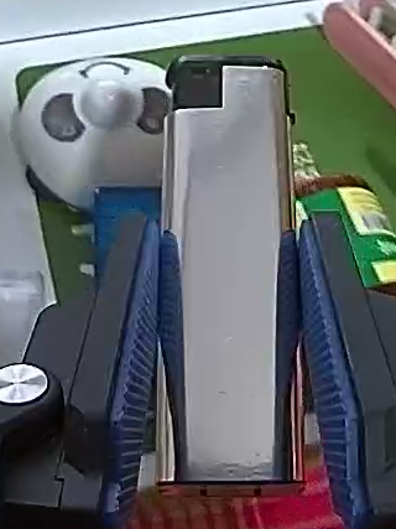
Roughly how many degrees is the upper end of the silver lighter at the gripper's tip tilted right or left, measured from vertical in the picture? 1° right
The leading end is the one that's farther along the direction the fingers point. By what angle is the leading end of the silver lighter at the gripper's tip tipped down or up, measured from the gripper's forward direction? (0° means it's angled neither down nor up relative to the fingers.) 43° up
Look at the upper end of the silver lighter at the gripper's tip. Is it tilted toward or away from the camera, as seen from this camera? away
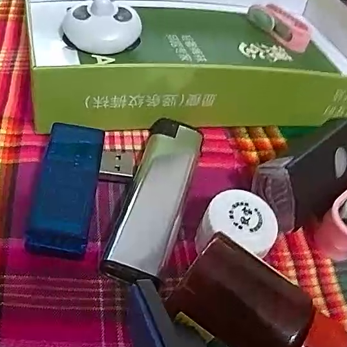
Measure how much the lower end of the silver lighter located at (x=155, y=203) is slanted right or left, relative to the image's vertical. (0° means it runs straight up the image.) 18° left
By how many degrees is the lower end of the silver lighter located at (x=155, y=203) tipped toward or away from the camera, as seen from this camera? 40° toward
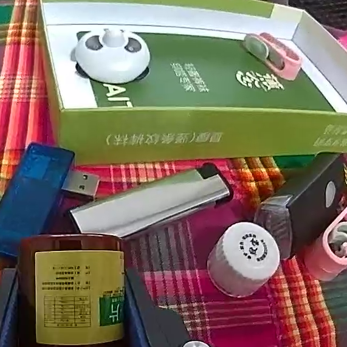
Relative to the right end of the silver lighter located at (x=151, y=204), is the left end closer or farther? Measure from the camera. closer
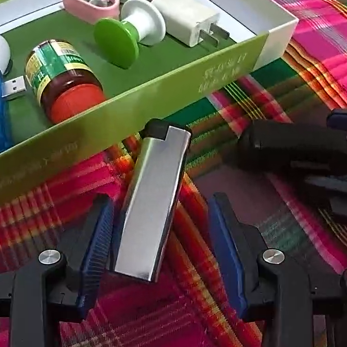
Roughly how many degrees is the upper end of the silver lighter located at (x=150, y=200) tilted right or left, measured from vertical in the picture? 15° right
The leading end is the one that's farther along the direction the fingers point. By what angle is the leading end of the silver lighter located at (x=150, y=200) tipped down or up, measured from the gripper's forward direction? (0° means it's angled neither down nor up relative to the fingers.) 41° up
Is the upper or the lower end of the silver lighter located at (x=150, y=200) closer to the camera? lower
